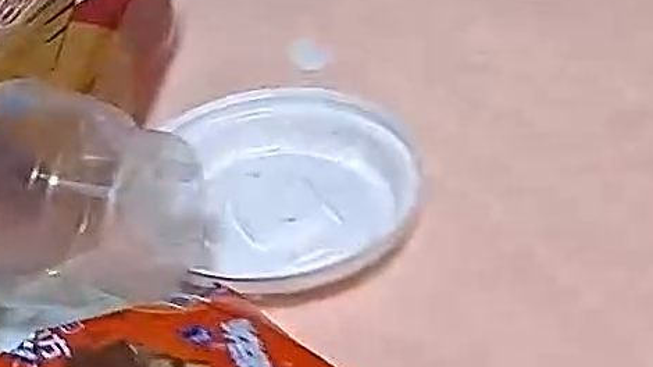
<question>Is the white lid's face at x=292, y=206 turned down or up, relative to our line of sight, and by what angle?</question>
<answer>47° up.</answer>
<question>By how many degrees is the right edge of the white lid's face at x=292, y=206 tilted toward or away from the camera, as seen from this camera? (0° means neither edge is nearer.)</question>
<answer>7° toward the camera.</answer>
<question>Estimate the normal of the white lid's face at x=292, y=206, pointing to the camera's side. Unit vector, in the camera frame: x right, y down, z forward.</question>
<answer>[-0.06, -0.75, -0.66]</answer>
